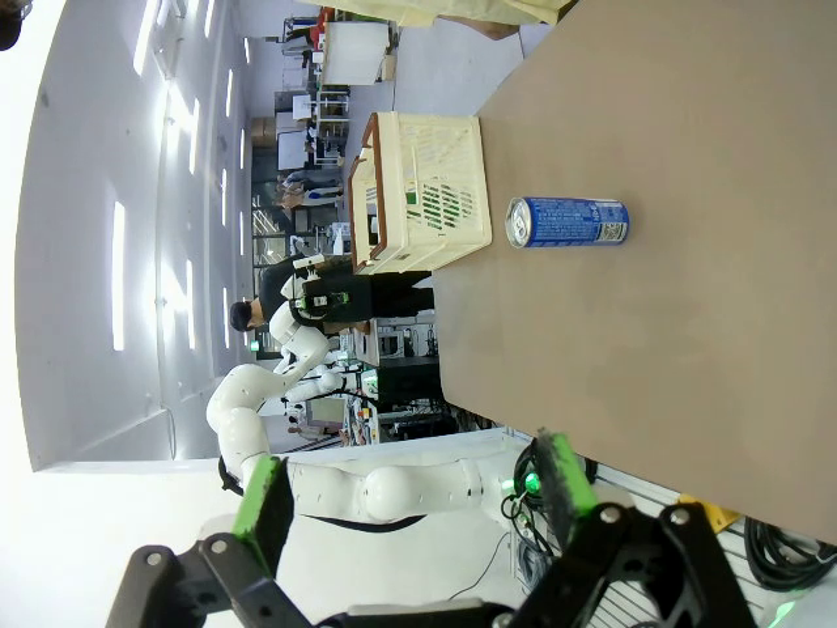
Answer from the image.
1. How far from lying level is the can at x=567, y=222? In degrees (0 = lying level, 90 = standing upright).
83 degrees
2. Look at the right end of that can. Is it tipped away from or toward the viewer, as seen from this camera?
Away from the viewer
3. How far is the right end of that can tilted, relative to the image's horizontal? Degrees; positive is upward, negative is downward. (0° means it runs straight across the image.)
-1
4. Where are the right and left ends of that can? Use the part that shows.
x=628, y=224 and x=505, y=222
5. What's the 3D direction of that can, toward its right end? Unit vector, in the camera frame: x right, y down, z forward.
[0.99, -0.06, 0.15]
